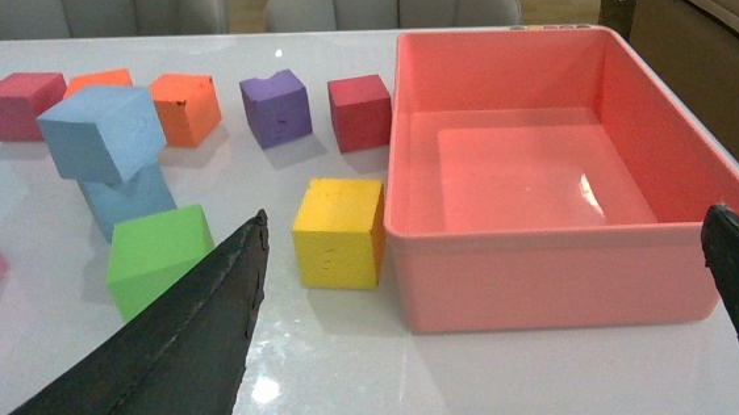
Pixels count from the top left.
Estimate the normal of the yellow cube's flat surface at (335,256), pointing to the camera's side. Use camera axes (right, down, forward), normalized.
(-0.16, 0.66, -0.73)
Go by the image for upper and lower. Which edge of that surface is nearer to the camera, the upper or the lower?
the upper edge
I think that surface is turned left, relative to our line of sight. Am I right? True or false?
true
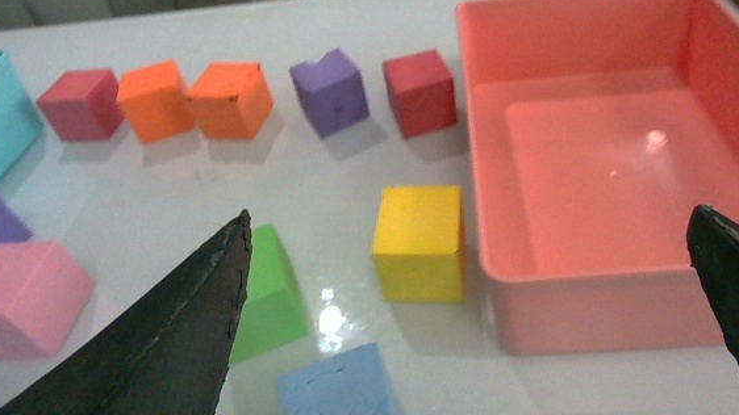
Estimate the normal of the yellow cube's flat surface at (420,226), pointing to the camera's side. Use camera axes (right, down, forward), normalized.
(-0.19, -0.64, -0.75)
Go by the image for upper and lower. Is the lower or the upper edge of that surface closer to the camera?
the lower edge
